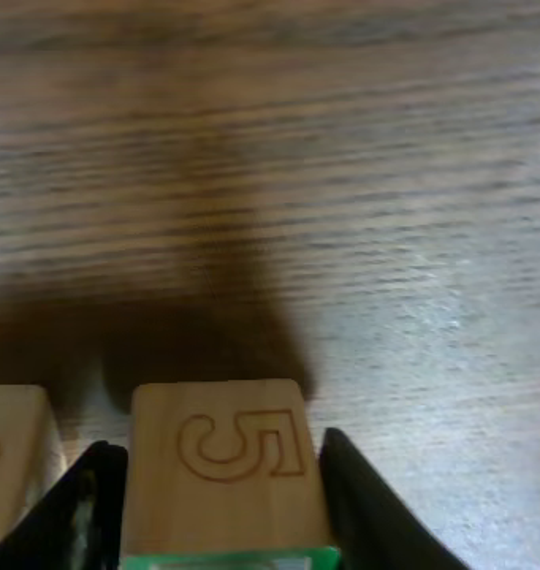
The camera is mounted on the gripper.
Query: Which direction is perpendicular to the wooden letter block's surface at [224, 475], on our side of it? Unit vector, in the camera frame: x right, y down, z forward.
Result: [0.10, -0.77, -0.63]
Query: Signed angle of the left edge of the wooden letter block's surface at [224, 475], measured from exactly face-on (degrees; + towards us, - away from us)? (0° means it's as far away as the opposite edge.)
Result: 3
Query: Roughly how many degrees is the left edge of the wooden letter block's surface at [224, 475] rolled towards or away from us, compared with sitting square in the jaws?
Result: 0°
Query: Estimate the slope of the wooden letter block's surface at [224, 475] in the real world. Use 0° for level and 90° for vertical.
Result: 88°
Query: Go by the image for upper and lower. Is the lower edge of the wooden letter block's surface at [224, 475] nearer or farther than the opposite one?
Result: Nearer
